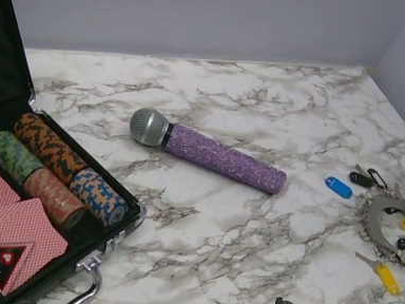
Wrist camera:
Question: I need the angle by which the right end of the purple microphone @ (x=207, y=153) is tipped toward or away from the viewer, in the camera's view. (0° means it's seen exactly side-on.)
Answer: 10 degrees away

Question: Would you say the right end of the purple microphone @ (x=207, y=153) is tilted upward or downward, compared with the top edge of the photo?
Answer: down

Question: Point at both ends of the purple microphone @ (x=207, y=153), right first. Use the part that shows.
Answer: (x=282, y=185) and (x=130, y=121)

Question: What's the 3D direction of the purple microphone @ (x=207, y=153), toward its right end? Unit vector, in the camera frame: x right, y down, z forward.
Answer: [0.91, 0.38, 0.15]

